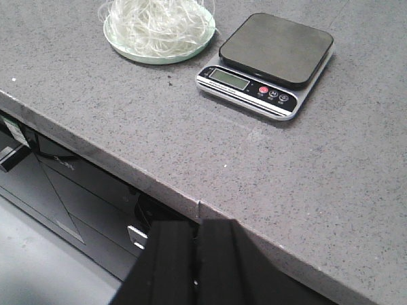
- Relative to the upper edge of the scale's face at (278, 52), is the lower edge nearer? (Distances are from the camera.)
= Yes
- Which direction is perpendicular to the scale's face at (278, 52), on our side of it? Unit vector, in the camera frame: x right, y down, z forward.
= [0.05, -0.61, -0.79]
